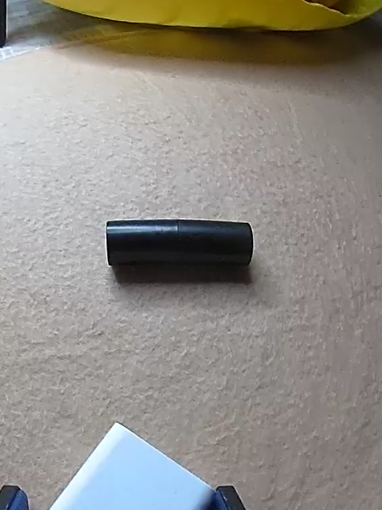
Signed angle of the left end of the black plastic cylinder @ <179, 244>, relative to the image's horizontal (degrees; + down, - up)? 0
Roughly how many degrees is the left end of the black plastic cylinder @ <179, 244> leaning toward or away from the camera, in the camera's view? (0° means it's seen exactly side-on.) Toward by 5 deg.
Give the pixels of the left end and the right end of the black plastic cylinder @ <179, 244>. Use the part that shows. <105, 245> and <253, 246>
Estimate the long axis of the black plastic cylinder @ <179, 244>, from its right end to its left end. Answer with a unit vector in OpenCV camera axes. x=-0.99, y=0.00, z=-0.11
